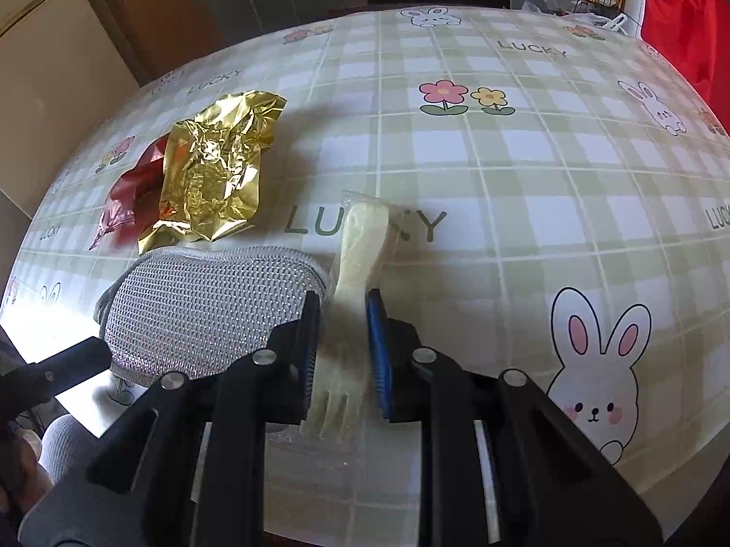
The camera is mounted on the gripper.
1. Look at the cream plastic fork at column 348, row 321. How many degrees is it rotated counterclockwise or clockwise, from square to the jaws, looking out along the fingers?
clockwise by 12°
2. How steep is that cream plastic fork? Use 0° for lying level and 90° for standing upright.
2°
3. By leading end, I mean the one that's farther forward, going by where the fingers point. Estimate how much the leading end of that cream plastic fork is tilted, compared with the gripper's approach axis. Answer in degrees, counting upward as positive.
46
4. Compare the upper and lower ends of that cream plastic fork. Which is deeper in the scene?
the upper end
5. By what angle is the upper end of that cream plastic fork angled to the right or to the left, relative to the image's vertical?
to the right by 8°
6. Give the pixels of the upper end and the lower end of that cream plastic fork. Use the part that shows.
column 364, row 200 and column 329, row 439
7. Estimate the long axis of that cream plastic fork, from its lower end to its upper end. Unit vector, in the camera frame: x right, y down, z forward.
[0.11, -0.93, 0.36]
